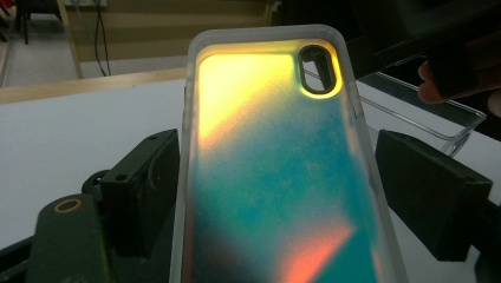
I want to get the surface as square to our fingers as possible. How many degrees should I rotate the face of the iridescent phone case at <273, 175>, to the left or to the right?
turn it 3 degrees to the right
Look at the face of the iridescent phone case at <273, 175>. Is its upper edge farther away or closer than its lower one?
farther away
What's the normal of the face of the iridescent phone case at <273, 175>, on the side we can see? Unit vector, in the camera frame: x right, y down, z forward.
(-0.04, -0.43, -0.90)
